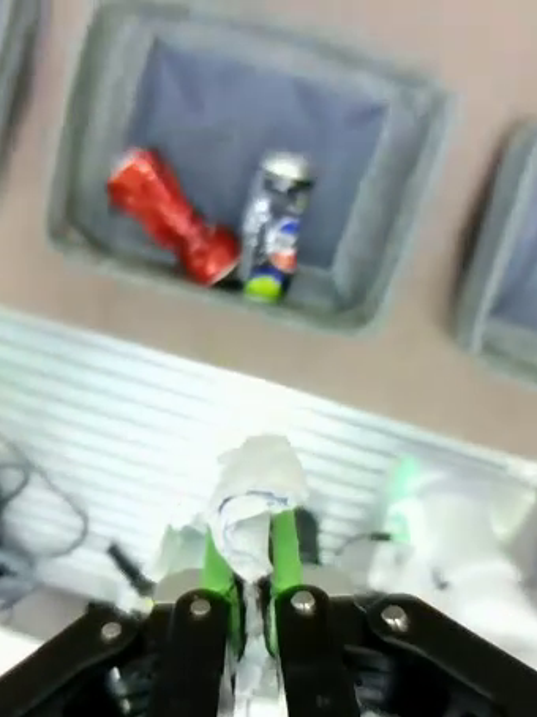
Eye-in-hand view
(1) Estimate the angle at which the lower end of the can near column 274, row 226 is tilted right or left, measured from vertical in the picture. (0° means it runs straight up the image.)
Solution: 12 degrees left
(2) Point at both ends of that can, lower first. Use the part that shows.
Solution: column 259, row 300 and column 289, row 152
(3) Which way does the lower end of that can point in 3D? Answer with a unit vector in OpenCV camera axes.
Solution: (-0.20, 0.92, 0.33)
